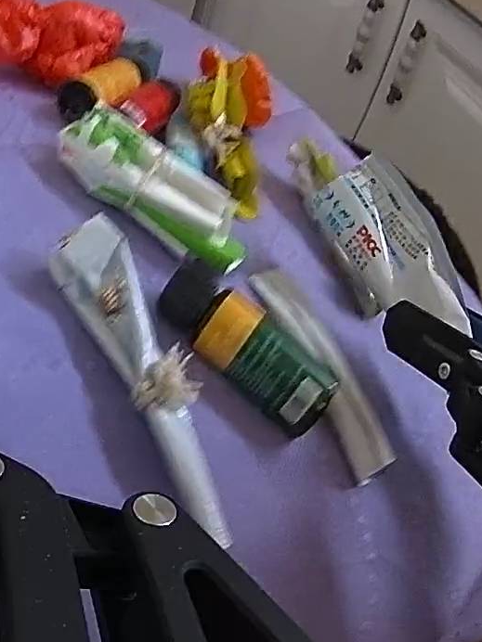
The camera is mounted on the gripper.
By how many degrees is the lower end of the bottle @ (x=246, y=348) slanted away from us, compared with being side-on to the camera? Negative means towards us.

-3

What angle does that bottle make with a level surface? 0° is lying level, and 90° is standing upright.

1 deg

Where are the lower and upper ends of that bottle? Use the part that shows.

(x=316, y=422) and (x=172, y=276)

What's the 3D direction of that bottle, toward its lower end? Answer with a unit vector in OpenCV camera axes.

(0.75, 0.66, -0.09)

